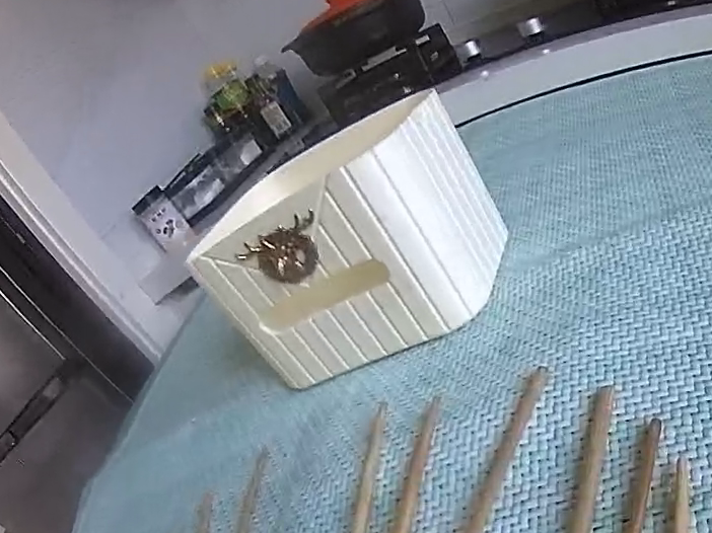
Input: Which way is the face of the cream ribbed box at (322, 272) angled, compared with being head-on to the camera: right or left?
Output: Left.
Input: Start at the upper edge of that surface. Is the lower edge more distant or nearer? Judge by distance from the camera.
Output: More distant.
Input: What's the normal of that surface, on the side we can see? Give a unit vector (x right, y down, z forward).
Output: x=-0.28, y=0.55, z=-0.79
